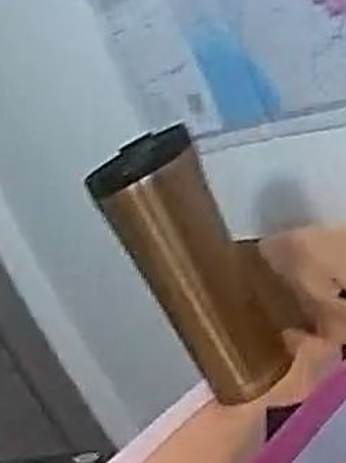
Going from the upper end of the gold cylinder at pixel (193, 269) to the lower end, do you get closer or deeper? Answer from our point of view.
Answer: Deeper.
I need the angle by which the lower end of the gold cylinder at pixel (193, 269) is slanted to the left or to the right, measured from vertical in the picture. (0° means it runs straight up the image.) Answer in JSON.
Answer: {"direction": "right", "degrees": 28}
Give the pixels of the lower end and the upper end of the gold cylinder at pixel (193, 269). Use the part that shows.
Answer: (262, 394) and (130, 143)
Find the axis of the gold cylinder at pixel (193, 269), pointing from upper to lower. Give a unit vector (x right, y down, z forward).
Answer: x=0.46, y=0.85, z=0.24
